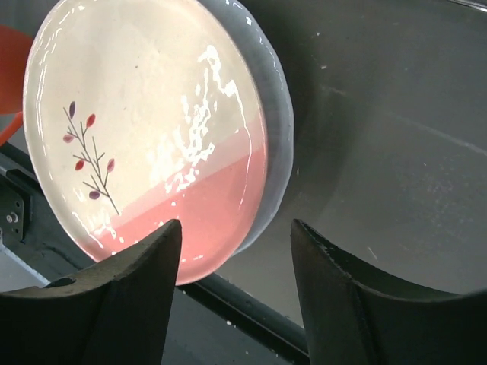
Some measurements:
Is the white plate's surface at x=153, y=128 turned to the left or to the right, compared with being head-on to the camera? Left
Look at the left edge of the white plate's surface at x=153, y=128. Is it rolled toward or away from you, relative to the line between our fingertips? Away
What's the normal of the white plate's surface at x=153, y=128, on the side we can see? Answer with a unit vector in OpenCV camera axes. x=-0.43, y=0.23, z=-0.87
